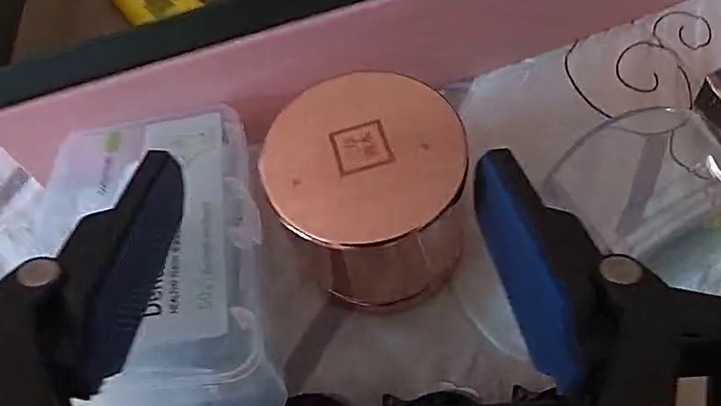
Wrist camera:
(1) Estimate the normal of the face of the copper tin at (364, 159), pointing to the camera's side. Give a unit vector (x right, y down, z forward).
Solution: [-0.09, -0.39, -0.92]
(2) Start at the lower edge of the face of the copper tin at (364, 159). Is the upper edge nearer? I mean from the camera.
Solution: no
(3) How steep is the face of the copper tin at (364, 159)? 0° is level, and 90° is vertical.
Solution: 3°
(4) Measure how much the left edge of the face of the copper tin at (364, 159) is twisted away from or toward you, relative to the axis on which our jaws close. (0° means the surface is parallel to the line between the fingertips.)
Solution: away from me by 9°
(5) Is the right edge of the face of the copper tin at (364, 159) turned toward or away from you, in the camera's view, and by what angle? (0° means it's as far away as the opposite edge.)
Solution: toward me by 6°
